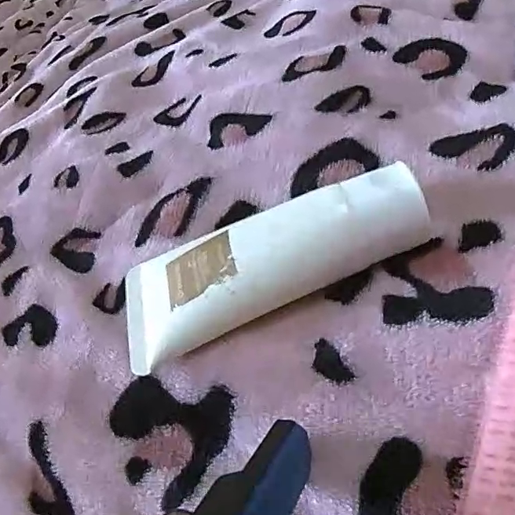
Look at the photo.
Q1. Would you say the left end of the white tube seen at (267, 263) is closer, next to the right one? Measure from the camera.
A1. No.

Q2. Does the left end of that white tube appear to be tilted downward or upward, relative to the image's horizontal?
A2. Downward.

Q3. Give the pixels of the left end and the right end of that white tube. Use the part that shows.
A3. (116, 336) and (424, 197)

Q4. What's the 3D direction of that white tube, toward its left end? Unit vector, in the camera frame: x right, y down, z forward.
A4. [-0.90, 0.39, 0.18]

